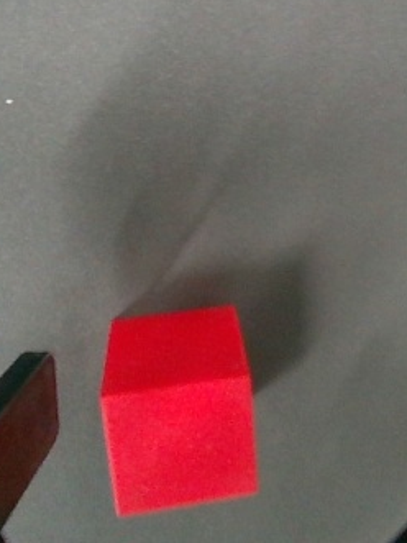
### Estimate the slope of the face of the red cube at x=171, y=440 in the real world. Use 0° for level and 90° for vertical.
2 deg.

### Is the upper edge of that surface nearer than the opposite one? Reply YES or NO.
YES

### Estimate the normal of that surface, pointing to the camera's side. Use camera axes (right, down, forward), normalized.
(0.07, 0.37, -0.92)

